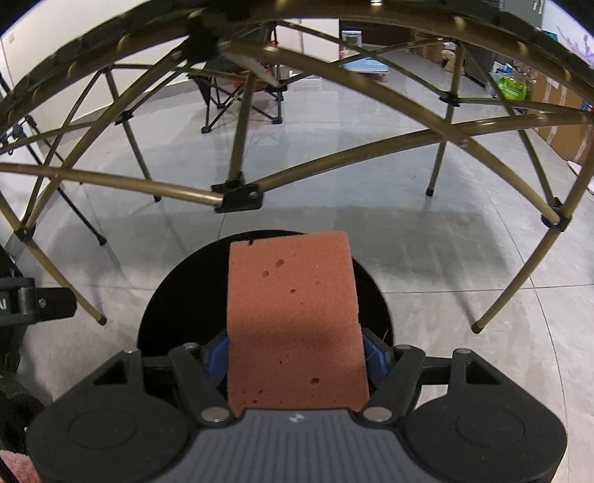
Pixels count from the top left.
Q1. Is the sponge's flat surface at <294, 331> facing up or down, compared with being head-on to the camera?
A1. Up

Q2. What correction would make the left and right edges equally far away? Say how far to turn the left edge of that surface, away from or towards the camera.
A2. Turn it 5 degrees towards the camera

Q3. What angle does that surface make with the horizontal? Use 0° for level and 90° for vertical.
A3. 14 degrees

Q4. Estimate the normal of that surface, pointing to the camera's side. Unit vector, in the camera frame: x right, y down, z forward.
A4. [-0.08, -0.47, -0.88]

